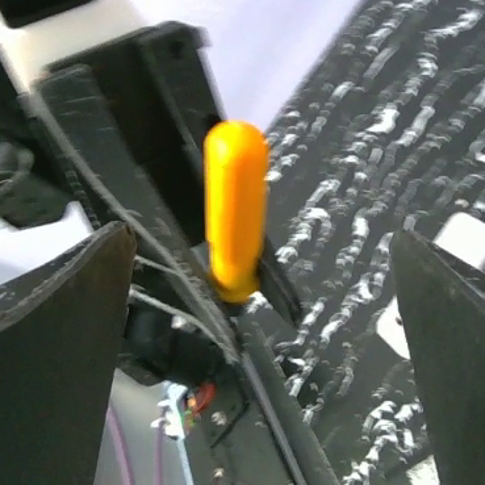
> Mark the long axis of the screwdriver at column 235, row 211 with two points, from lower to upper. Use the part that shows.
column 235, row 303 and column 235, row 121
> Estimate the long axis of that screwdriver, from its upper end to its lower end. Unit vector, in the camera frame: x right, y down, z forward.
x=-0.01, y=0.65, z=0.76
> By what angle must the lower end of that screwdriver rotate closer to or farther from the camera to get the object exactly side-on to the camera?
Turn it closer to the camera by 48 deg
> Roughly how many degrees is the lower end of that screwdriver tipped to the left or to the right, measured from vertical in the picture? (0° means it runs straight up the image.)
0 deg
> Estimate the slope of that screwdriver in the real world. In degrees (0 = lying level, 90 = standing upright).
40 deg
